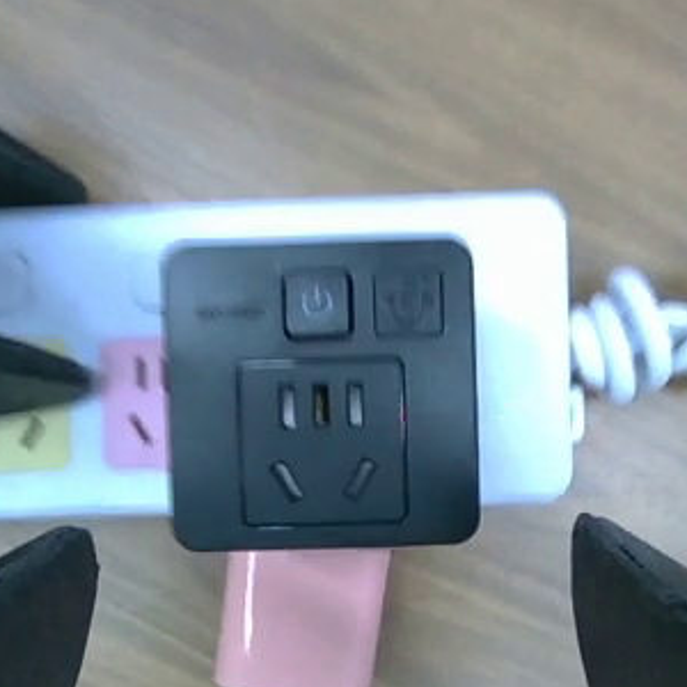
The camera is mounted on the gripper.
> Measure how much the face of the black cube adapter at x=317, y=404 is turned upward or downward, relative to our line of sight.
Up by 1°
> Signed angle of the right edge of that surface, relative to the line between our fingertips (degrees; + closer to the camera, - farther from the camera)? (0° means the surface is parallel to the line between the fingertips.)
0
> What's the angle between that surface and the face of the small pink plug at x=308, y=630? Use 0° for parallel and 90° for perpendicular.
2°
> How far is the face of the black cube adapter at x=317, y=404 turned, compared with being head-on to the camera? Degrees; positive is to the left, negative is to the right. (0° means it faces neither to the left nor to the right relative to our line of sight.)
3
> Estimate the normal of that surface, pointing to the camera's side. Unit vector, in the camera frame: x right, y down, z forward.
(-0.02, -0.08, -1.00)
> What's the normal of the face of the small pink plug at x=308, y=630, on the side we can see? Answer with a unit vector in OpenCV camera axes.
(0.01, -0.07, -1.00)
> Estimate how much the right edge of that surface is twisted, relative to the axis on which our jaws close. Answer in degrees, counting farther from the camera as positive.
2
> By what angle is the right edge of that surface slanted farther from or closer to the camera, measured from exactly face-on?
Closer by 2°
